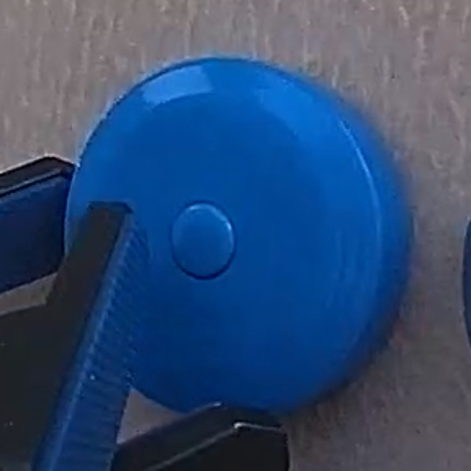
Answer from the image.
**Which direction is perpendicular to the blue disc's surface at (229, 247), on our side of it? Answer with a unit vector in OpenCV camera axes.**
x=-0.46, y=0.15, z=-0.88

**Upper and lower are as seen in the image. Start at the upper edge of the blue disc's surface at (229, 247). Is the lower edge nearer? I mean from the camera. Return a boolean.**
false

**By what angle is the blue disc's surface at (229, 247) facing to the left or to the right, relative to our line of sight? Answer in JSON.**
{"direction": "left", "degrees": 28}

